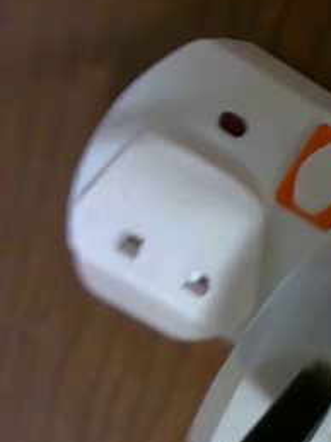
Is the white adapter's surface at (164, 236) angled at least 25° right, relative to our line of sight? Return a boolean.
False
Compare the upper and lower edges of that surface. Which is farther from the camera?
Lower
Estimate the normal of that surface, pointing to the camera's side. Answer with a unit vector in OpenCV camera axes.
[-0.64, 0.26, -0.72]
